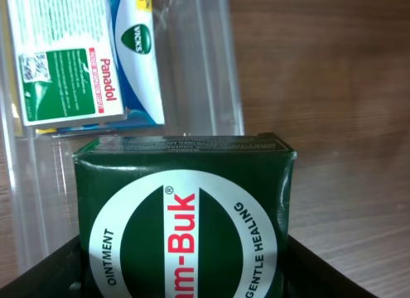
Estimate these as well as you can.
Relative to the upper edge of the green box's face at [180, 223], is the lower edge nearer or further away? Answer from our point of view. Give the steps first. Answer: Normal (right, down, forward): [0.06, 0.18, -0.98]
Result: Further away.
